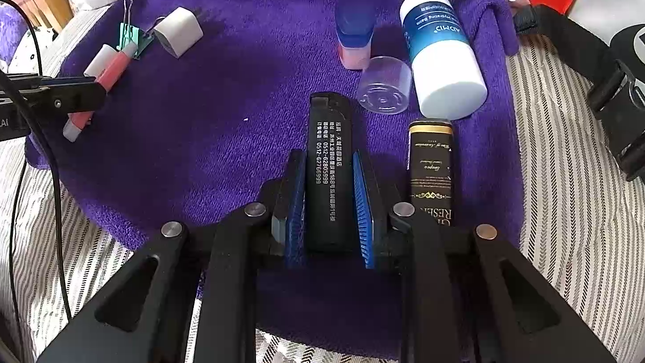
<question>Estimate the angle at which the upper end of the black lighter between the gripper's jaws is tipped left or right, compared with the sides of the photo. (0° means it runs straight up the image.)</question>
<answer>0°</answer>
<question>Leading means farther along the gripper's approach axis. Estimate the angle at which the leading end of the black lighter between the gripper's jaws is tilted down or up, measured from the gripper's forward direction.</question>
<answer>38° up</answer>
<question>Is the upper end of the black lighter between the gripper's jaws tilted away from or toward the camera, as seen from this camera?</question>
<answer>away from the camera</answer>
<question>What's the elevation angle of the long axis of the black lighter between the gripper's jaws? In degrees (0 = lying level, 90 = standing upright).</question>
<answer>0°</answer>
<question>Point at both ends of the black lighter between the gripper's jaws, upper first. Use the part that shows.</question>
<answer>x=330, y=92 and x=329, y=253</answer>
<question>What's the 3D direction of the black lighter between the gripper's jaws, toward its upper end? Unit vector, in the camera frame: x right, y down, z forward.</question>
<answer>[0.02, -0.95, 0.31]</answer>
